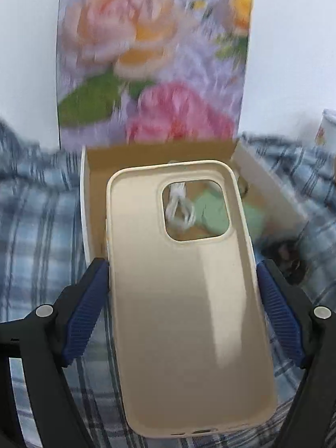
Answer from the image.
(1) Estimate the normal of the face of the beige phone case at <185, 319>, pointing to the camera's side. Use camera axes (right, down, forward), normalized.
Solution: [-0.03, -0.42, -0.91]
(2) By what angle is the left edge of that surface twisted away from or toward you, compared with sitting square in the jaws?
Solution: toward me by 1 degree
